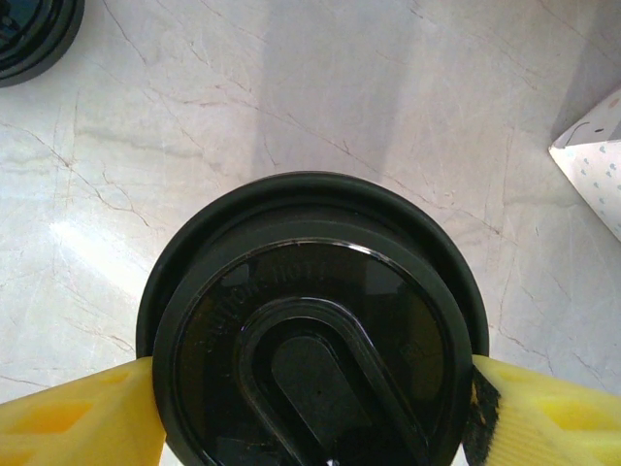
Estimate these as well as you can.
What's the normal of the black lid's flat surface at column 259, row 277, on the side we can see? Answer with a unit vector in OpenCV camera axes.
(0.01, 0.13, -0.99)
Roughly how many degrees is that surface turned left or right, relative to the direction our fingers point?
1° right
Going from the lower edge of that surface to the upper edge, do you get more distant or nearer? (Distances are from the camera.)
Nearer
